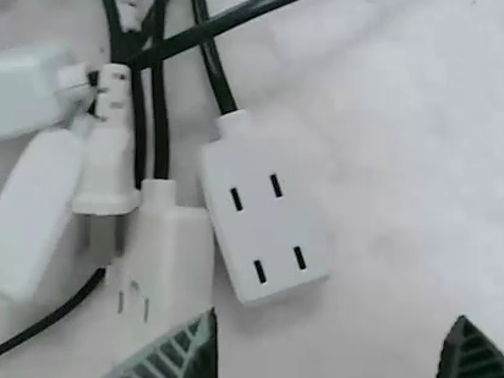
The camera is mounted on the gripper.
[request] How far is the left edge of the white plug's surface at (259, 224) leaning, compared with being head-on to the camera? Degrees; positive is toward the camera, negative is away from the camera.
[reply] 0
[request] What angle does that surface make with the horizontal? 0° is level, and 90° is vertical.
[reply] 8 degrees.
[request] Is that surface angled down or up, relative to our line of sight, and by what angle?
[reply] Up by 2 degrees.
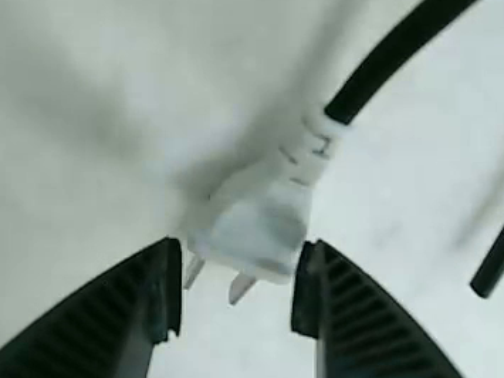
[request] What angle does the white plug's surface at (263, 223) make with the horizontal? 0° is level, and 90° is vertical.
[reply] 16 degrees.
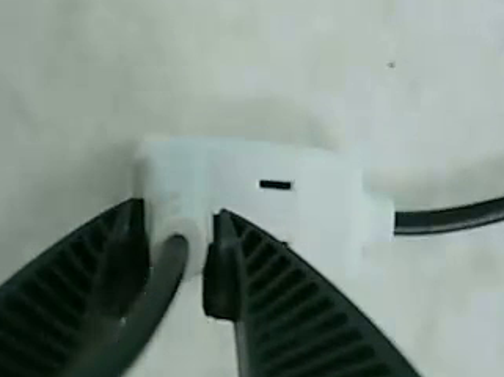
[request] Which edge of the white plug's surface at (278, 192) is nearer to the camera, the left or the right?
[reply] Left.
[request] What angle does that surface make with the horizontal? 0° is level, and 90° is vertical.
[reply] 11 degrees.
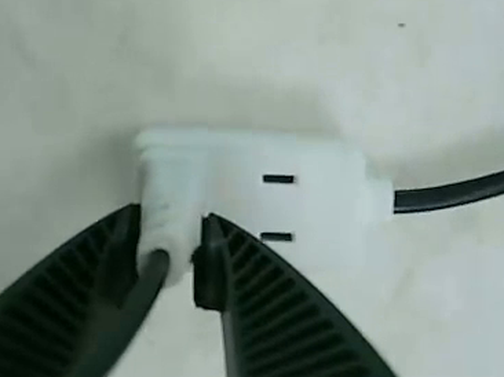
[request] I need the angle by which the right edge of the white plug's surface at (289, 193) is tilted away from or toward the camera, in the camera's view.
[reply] Away by 8 degrees.
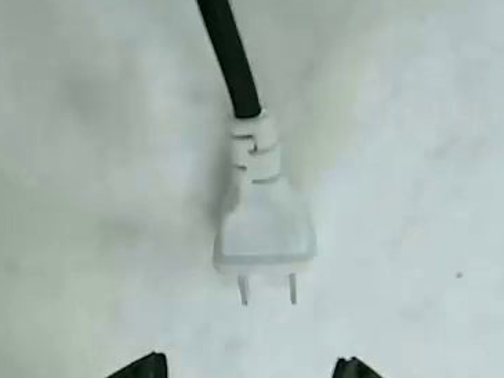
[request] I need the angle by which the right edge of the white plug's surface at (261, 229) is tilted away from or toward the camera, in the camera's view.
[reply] Toward by 3 degrees.
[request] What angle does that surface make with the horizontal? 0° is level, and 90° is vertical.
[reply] 4 degrees.
